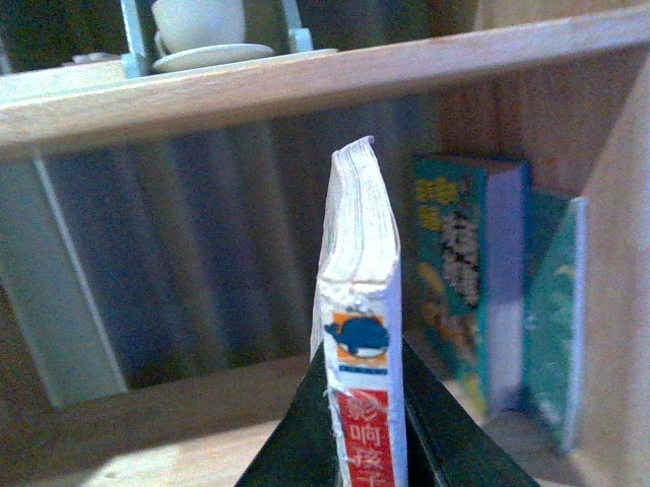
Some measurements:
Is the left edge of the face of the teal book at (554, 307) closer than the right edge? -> No
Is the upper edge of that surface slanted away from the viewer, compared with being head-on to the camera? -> No
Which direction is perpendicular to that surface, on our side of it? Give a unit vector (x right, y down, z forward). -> (-0.97, 0.20, -0.12)
